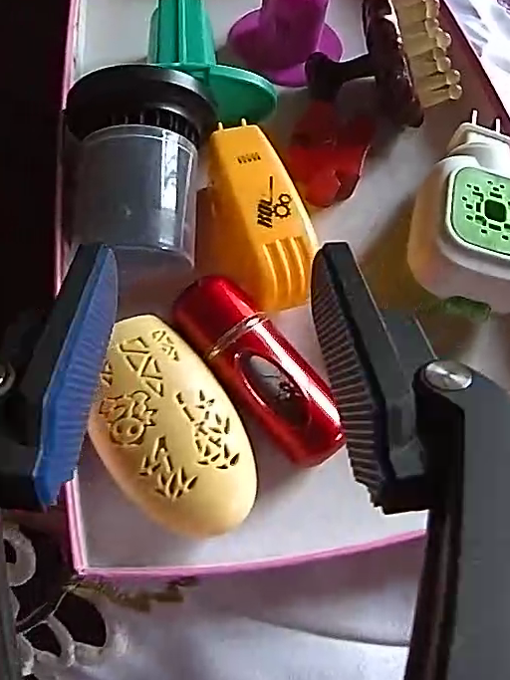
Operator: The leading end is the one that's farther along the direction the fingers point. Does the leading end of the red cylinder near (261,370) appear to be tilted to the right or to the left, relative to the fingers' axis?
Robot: To the left.
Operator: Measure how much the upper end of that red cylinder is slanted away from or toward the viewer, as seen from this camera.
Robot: 5 degrees away from the viewer.
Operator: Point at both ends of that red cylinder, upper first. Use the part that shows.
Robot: (191,285) and (334,453)
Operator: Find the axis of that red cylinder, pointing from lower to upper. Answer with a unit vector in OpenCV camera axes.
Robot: (-0.63, -0.77, 0.13)
